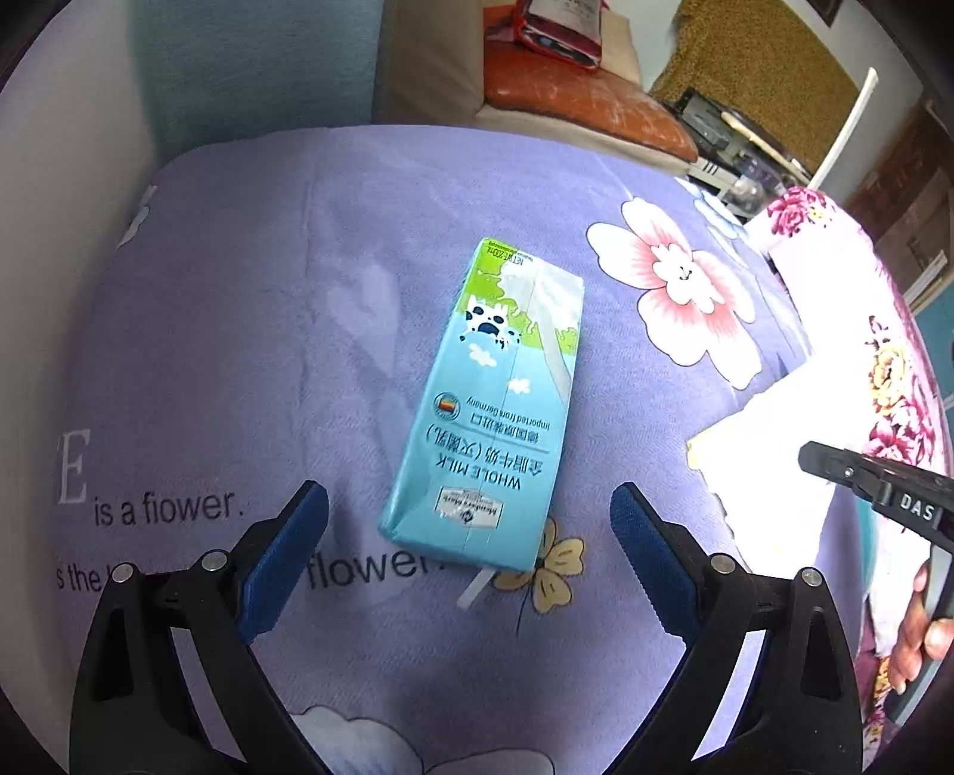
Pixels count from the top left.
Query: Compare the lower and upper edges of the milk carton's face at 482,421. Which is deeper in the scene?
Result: upper
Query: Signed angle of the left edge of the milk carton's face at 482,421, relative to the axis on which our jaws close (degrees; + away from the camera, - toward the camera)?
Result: -11
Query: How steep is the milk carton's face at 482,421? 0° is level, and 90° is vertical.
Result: 3°
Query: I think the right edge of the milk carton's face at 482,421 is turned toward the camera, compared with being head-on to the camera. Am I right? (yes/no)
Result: no
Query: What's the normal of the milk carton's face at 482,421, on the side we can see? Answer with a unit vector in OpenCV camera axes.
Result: [0.24, -0.36, -0.90]
